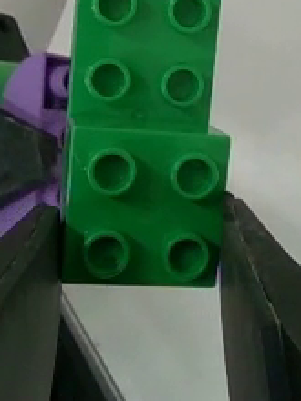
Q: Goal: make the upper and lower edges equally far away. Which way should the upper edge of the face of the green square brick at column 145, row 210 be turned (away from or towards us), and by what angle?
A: turn it away from us by 10 degrees
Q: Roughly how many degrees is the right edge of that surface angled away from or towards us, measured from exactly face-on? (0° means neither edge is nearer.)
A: away by 7 degrees
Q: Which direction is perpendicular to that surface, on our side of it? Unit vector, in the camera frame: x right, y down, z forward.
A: (0.12, 0.15, -0.98)
